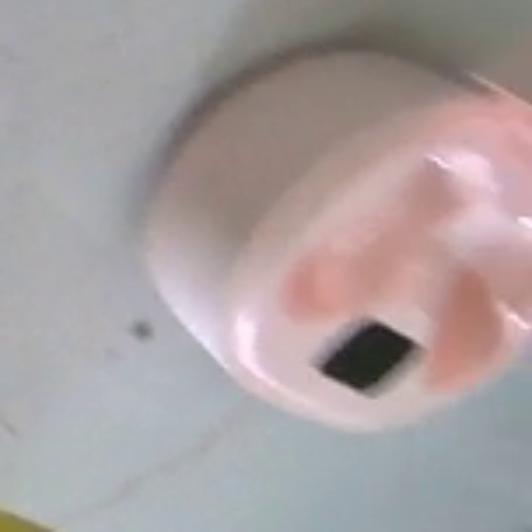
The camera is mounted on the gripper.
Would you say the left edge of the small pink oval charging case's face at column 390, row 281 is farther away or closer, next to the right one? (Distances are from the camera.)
Closer
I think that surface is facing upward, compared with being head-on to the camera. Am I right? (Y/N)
N
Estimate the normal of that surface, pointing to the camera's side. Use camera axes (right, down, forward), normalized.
x=0.64, y=0.60, z=-0.48
